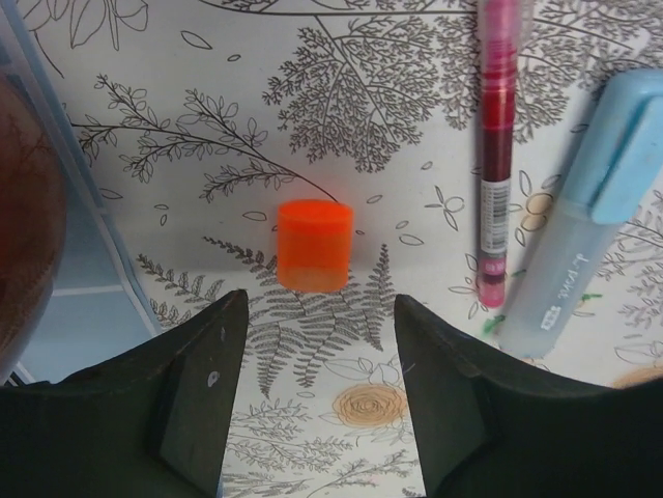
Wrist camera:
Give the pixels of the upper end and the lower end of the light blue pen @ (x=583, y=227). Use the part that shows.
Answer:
(x=657, y=69) and (x=521, y=359)
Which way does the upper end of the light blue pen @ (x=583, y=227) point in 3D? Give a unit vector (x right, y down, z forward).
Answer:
x=0.02, y=-0.80, z=-0.60
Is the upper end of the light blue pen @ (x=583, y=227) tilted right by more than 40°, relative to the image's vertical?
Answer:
no
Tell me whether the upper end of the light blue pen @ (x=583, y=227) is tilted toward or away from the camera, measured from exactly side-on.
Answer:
toward
